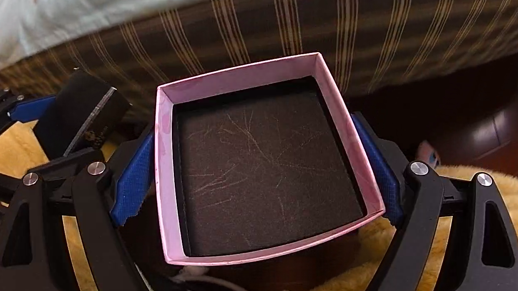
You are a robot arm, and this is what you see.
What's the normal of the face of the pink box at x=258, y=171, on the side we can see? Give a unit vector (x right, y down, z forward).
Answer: (-0.12, -0.44, -0.89)
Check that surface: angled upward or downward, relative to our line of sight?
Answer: up
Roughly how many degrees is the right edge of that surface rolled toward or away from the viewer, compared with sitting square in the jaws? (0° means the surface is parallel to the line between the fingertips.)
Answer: toward by 8°
